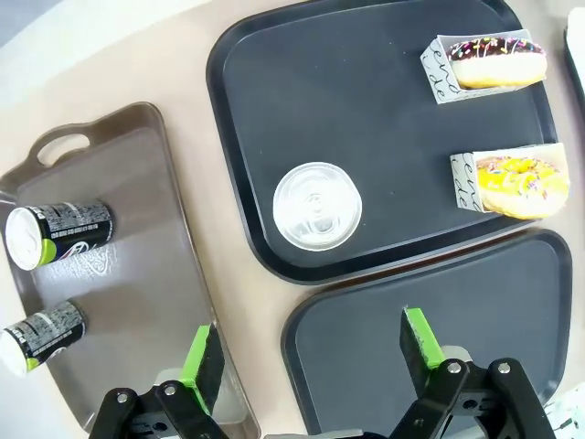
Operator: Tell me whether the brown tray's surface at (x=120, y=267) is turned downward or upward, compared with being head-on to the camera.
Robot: downward
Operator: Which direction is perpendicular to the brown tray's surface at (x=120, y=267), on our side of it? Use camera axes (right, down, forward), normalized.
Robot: (-0.06, 0.12, -0.99)
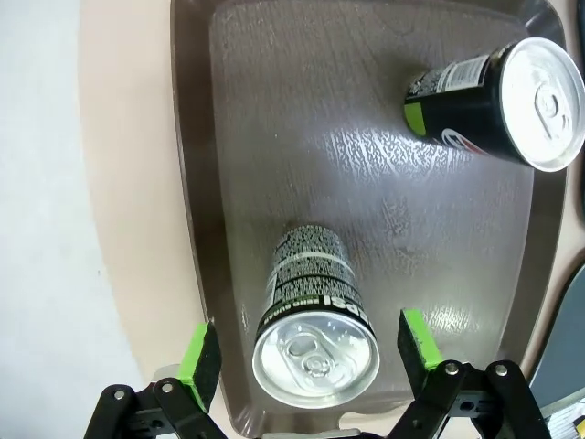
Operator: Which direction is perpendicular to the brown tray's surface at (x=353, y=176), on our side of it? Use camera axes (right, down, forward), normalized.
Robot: (0.01, 0.30, -0.96)
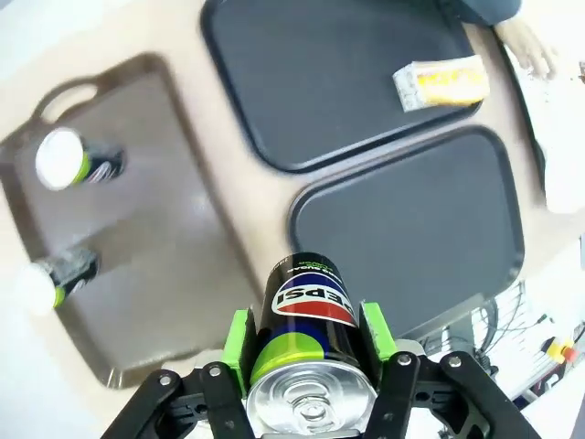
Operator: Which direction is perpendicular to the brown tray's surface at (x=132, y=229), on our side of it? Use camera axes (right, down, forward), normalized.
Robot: (0.12, 0.17, -0.98)
